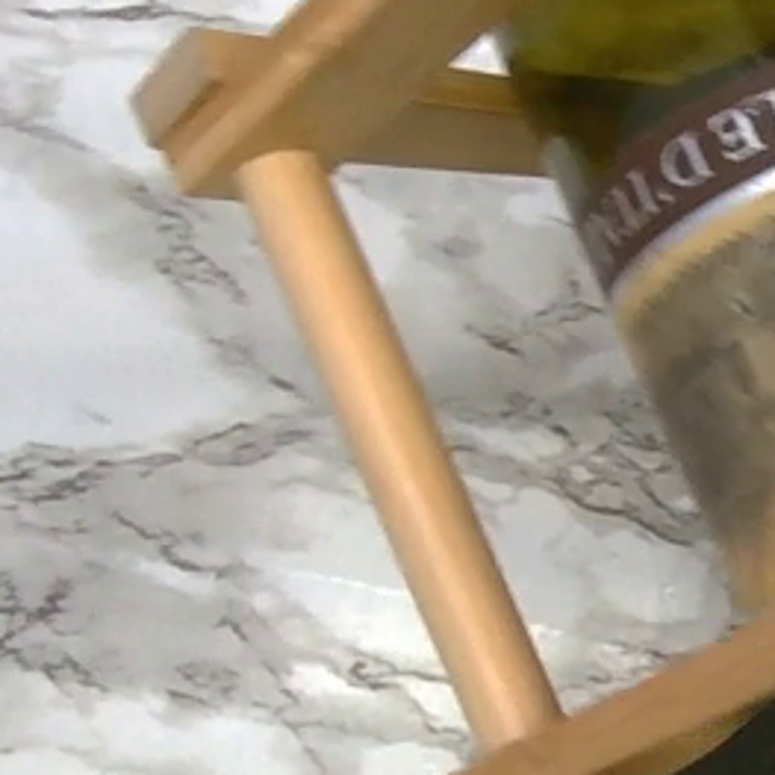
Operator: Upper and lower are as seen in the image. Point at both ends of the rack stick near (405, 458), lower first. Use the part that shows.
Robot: (530, 736) and (271, 152)
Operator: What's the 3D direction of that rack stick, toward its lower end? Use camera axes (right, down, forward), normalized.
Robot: (0.33, 0.87, -0.37)
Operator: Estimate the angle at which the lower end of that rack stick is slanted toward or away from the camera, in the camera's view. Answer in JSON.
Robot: {"direction": "toward", "degrees": 20}
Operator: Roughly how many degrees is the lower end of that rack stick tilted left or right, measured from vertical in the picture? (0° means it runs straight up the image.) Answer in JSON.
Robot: {"direction": "right", "degrees": 24}
